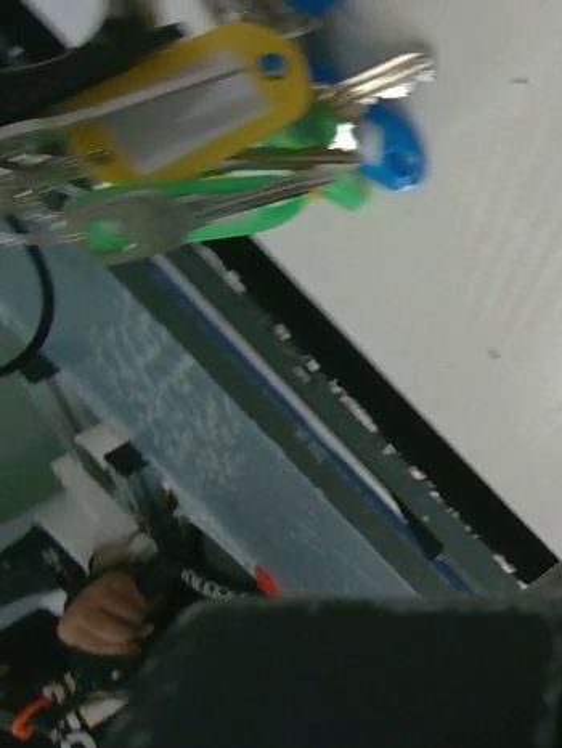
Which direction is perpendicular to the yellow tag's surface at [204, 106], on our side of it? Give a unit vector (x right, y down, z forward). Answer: (-0.16, 0.23, -0.96)
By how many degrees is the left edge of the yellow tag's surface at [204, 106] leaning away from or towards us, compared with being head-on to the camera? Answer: 13 degrees away.
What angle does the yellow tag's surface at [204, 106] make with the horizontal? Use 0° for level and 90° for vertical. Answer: 58 degrees.
